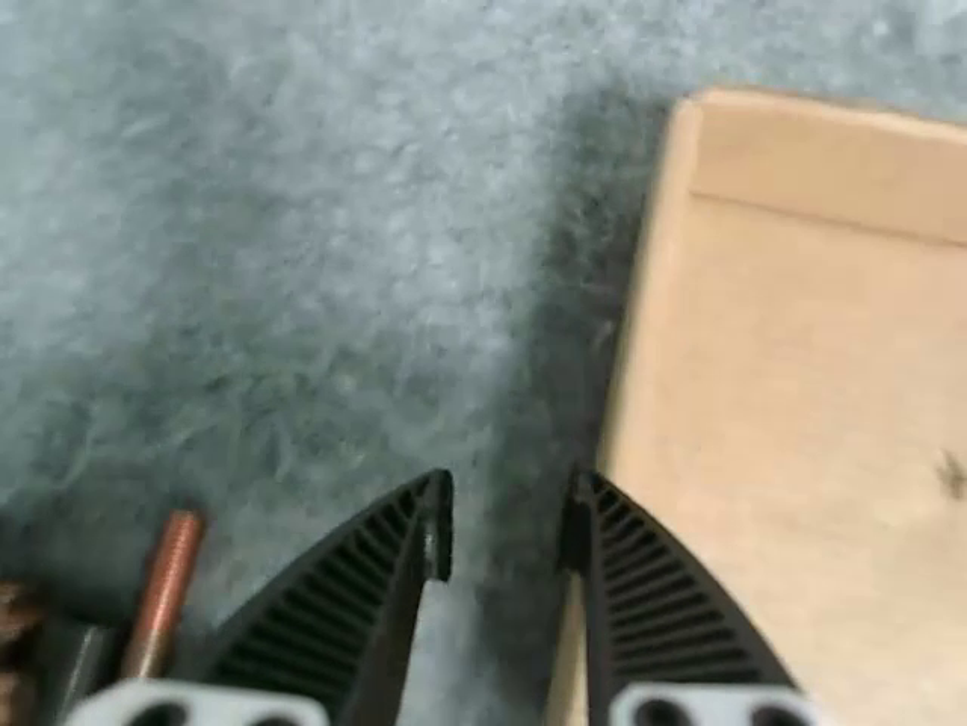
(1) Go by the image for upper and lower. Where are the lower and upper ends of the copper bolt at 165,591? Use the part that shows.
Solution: 140,679 and 188,511
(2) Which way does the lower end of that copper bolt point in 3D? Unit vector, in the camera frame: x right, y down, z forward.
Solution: (-0.20, 0.96, -0.19)
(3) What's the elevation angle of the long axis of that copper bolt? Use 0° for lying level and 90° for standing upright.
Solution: 6°.
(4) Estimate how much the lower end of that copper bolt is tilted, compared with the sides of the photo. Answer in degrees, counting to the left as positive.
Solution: 16
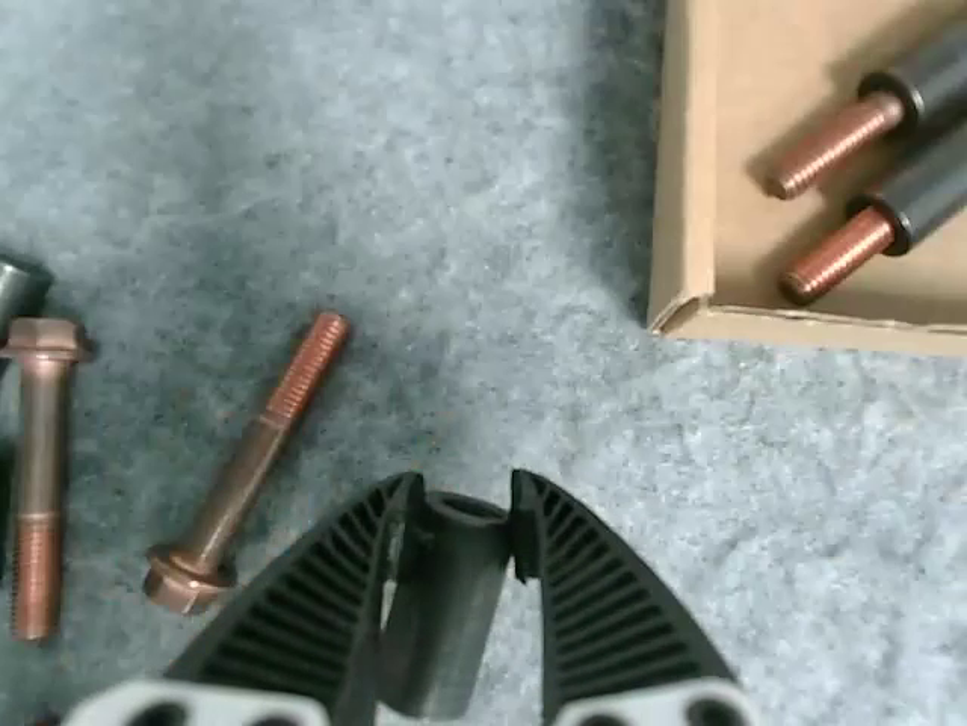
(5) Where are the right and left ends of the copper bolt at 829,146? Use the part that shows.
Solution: 896,97 and 766,191
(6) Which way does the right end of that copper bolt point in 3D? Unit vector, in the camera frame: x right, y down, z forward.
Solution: (0.80, -0.59, -0.10)
